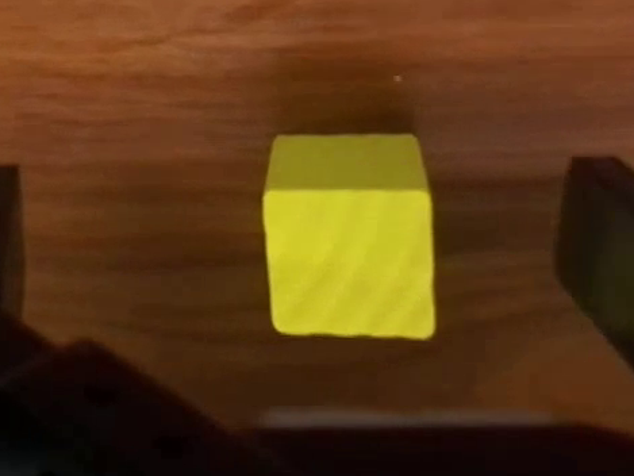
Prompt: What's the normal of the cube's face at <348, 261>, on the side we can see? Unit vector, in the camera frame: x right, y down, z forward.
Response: [-0.02, 0.38, -0.93]

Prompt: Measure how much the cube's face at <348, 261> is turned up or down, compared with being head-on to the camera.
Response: down by 23 deg

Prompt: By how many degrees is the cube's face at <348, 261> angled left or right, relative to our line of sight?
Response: 0 deg

